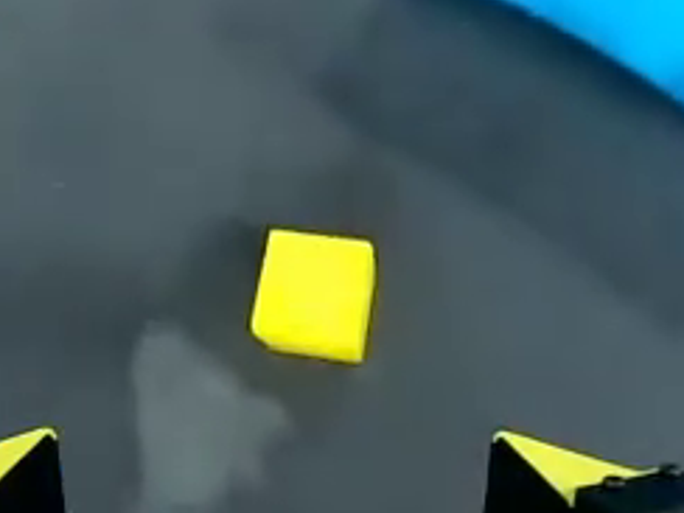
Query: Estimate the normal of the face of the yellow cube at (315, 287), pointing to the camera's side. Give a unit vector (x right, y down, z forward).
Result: (-0.04, -0.29, -0.96)
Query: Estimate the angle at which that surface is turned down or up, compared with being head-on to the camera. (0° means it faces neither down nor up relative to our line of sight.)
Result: 14 deg up
